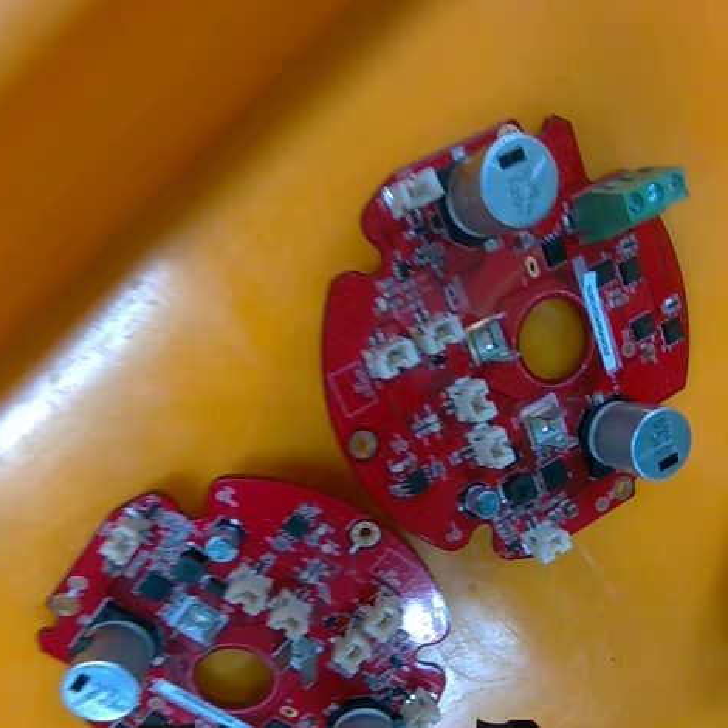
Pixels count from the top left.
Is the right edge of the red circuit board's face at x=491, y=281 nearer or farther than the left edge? farther
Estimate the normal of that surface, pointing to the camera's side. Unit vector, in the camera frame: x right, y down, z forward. (0.32, 0.06, -0.94)
